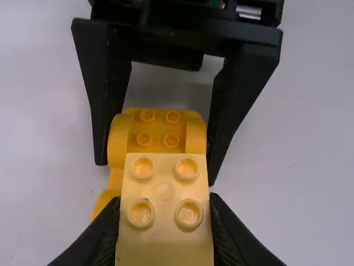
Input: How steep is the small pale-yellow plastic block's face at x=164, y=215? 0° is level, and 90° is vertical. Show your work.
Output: Normal (right, down, forward): (0.05, -0.42, -0.91)
Up: (0.06, -0.43, -0.90)
Result: 1 degree
